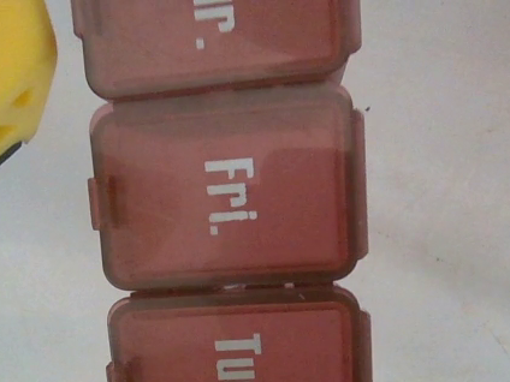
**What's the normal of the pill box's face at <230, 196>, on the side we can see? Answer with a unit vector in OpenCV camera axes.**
(-0.13, -0.08, -0.99)

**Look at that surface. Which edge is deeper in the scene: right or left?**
left

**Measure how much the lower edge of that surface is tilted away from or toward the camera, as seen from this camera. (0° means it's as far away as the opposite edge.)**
toward by 4°

